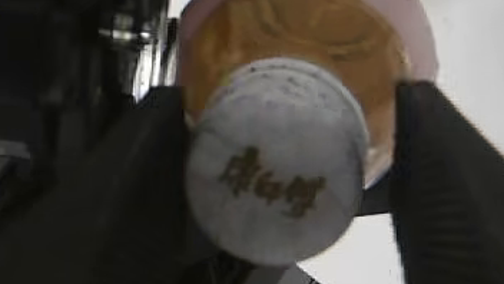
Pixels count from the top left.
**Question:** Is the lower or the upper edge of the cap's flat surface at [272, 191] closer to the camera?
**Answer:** the upper edge

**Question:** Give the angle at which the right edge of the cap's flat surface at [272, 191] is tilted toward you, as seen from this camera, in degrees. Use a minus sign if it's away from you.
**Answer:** 5

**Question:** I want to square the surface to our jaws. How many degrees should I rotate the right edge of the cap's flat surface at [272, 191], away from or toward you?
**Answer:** turn it away from me by 4°

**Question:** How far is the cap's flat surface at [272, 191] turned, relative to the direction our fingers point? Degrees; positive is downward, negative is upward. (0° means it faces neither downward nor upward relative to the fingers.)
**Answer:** -14

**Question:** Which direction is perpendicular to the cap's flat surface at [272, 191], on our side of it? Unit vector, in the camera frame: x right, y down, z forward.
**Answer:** x=-0.11, y=0.38, z=-0.92

